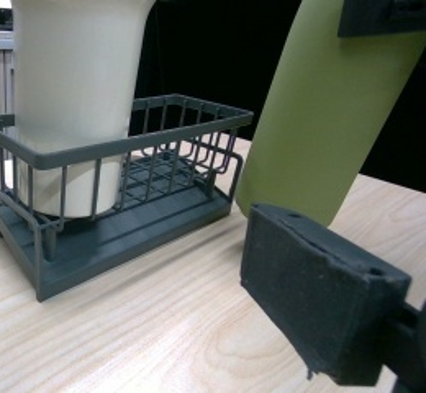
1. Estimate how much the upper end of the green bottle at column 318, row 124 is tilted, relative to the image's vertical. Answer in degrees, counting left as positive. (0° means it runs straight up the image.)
-23
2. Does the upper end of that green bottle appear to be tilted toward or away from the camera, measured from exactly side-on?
Toward
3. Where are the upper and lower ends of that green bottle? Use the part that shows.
column 370, row 1 and column 277, row 224
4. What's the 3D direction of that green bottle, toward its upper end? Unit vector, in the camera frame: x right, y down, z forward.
x=0.24, y=-0.87, z=-0.43
